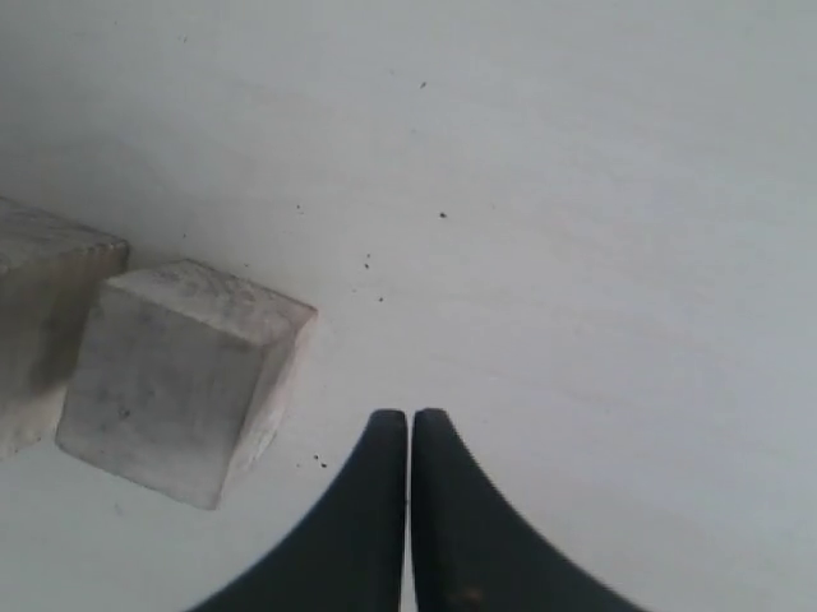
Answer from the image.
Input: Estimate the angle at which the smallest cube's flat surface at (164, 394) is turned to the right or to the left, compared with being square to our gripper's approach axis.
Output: 7 degrees left.
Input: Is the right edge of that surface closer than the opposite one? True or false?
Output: True.
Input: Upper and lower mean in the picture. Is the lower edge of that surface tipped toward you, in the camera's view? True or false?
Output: False.
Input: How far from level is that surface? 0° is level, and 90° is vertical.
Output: 2 degrees.
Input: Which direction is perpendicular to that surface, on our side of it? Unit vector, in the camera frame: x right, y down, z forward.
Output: x=-0.11, y=0.20, z=-0.97
